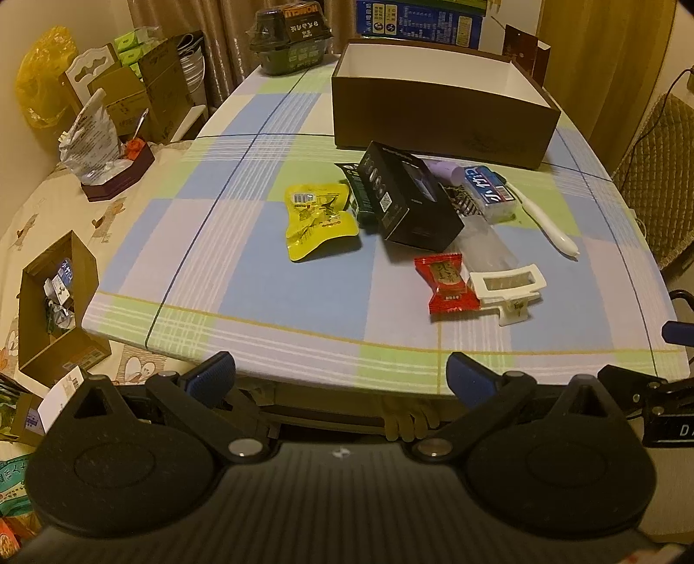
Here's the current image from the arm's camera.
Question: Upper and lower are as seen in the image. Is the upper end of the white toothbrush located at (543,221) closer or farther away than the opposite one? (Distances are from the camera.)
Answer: Farther away.

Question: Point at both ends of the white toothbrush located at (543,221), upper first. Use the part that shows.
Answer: (509,184) and (575,260)

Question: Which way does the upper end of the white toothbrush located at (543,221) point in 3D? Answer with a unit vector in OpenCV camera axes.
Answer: (-0.38, -0.77, 0.51)

